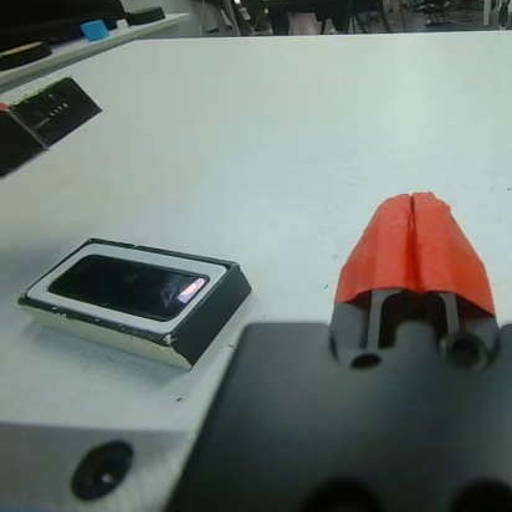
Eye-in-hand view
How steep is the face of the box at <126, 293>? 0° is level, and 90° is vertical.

0°

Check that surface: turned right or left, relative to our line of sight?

left

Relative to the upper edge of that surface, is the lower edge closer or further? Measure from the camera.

closer

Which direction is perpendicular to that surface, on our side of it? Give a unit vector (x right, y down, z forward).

[-0.33, -0.73, -0.59]

